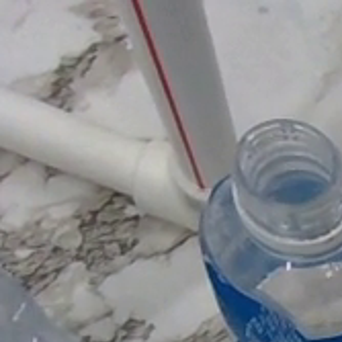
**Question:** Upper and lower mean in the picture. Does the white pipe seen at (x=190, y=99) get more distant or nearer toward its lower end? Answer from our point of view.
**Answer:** more distant

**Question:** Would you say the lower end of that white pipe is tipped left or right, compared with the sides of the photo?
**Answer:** right

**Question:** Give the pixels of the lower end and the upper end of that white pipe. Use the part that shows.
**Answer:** (x=218, y=188) and (x=157, y=0)

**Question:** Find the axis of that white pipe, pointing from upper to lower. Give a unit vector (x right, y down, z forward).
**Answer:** [0.15, 0.50, 0.86]

